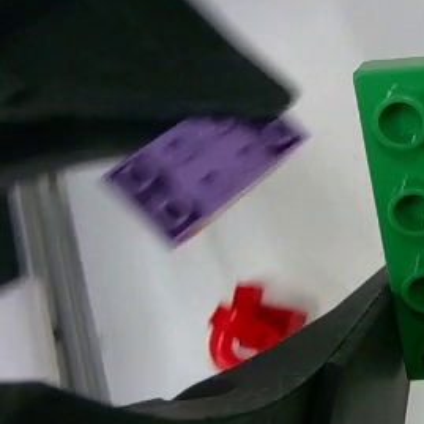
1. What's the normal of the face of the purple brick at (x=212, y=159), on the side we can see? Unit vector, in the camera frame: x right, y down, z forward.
x=0.10, y=-0.23, z=-0.97
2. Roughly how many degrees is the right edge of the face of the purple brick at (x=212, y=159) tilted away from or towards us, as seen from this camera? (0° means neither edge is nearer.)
away by 6 degrees
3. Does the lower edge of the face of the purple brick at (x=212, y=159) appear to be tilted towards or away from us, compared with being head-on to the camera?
towards
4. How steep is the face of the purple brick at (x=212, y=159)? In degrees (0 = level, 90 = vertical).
41 degrees
